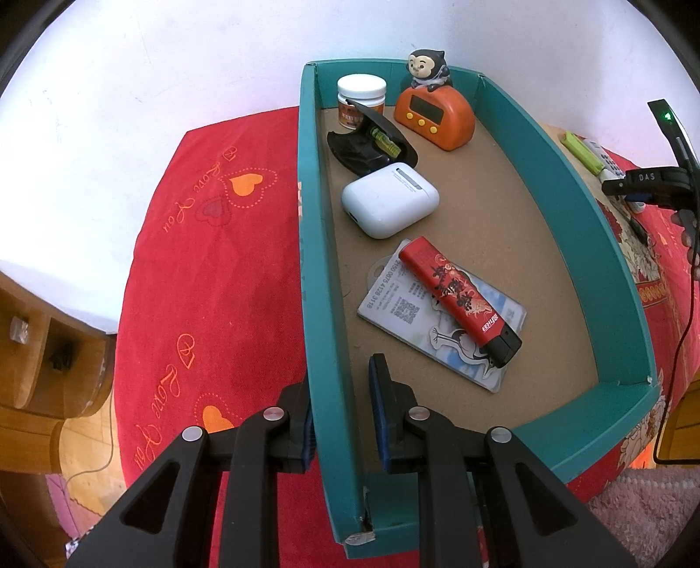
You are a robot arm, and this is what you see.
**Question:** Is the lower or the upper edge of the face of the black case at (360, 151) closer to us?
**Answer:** lower

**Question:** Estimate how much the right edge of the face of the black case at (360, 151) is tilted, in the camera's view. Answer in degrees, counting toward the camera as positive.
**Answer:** 5

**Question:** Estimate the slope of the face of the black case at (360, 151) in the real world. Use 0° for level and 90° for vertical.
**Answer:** 11°

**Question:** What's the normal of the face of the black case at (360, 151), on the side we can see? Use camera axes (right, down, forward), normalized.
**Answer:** x=-0.10, y=-0.26, z=-0.96

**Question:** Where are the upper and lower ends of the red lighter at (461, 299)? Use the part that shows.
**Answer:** (407, 244) and (512, 358)

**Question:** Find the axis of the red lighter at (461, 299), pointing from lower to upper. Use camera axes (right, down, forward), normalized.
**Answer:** x=-0.62, y=-0.71, z=0.35

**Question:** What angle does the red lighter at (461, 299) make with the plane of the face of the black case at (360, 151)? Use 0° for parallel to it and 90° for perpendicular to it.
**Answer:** 5°

